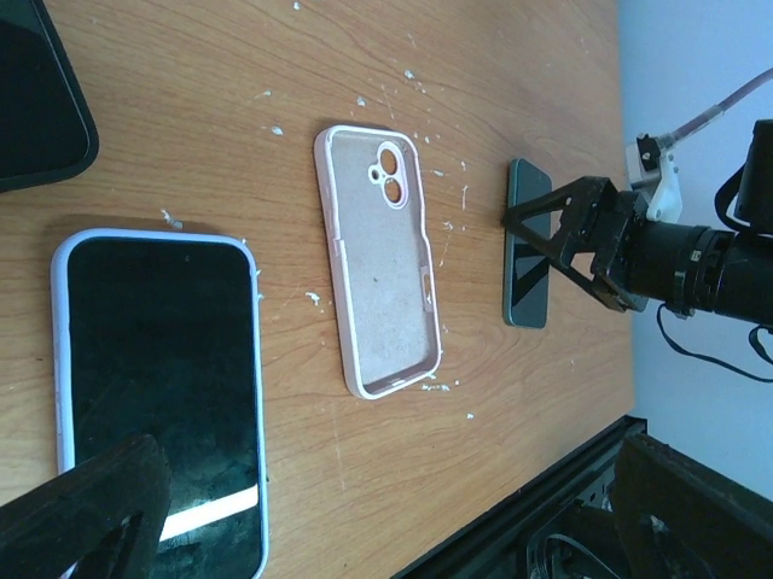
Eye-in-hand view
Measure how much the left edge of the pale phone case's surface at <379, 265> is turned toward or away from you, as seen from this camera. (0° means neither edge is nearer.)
47° toward me
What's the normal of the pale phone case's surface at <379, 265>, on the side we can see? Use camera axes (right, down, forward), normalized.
[0.74, -0.04, -0.67]
